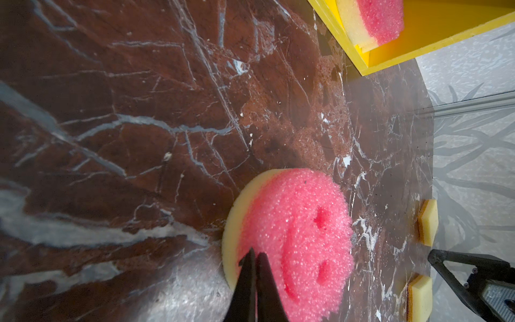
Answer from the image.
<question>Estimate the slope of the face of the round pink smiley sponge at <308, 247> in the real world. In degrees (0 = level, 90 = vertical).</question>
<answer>4°</answer>
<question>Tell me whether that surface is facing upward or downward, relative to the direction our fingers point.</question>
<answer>upward</answer>
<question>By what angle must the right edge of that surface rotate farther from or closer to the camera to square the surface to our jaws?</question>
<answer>turn it 33° closer to the camera</answer>
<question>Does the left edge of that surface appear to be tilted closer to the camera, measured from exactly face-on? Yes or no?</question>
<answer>yes</answer>
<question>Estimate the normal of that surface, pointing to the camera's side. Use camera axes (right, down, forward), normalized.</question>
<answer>(0.56, -0.07, -0.82)</answer>
